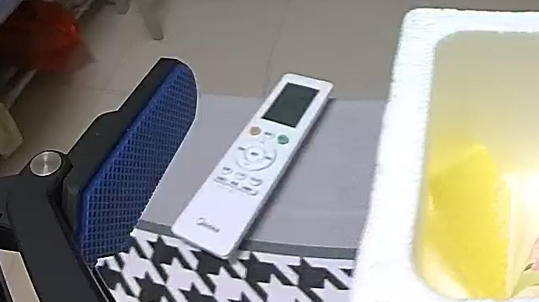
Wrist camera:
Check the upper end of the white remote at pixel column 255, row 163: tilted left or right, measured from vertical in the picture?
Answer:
Right
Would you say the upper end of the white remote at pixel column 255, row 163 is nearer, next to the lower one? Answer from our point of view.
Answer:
No
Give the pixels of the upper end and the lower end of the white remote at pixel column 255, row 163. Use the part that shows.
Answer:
column 315, row 73 and column 195, row 250
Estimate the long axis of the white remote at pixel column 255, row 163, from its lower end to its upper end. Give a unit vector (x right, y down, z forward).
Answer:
(0.47, -0.72, 0.50)
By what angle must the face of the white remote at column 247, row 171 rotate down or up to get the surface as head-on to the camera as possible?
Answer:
Turn it down by 37 degrees
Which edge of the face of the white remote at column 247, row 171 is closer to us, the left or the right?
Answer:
Right
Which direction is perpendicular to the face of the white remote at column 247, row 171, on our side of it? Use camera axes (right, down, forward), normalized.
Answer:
(-0.14, -0.62, -0.77)
